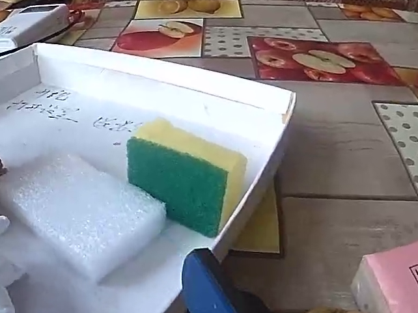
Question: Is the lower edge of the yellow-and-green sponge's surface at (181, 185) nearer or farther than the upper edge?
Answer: farther

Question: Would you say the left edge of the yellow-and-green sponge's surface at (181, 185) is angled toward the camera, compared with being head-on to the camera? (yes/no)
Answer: no

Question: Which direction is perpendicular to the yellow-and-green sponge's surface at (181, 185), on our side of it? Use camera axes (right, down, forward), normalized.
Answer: [-0.45, 0.37, -0.81]

